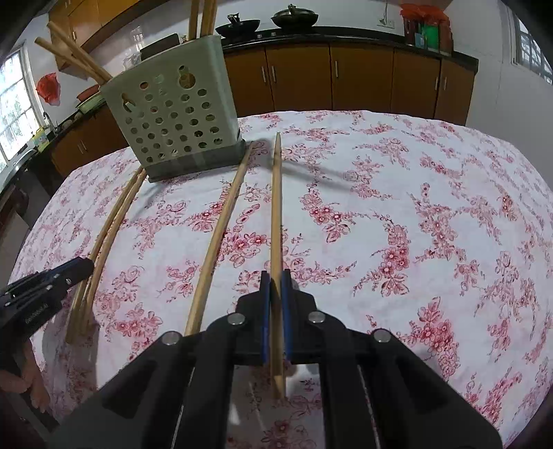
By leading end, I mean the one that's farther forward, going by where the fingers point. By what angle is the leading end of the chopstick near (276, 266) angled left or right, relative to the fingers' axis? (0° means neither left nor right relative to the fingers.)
0 degrees
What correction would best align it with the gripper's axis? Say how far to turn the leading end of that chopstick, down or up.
turn it 35 degrees down
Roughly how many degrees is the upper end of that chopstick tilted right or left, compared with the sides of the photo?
0 degrees
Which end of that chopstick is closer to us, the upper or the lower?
the lower end
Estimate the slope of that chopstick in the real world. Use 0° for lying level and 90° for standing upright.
0 degrees
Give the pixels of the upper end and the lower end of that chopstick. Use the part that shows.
(276, 132) and (276, 398)
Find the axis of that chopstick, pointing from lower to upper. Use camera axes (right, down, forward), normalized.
x=0.00, y=-0.76, z=0.65
